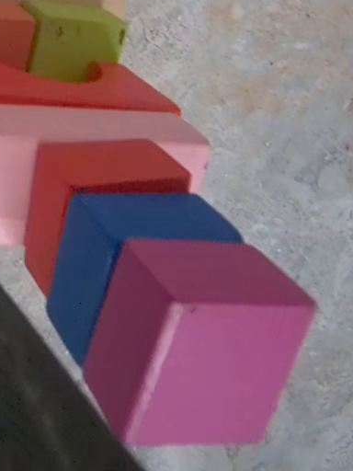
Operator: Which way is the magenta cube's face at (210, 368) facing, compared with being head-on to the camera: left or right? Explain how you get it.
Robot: Normal (right, down, forward): x=0.51, y=0.58, z=-0.64
Result: Right.
